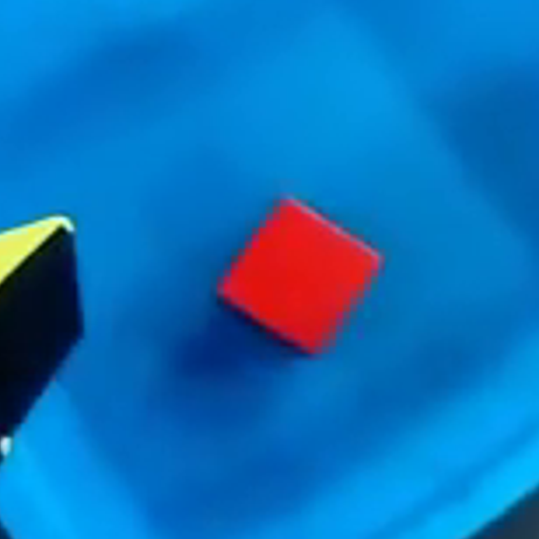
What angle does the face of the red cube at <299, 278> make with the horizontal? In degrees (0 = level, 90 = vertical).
3 degrees
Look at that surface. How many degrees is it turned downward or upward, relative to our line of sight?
up by 6 degrees
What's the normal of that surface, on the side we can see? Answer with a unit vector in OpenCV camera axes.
(0.10, -0.12, -0.99)
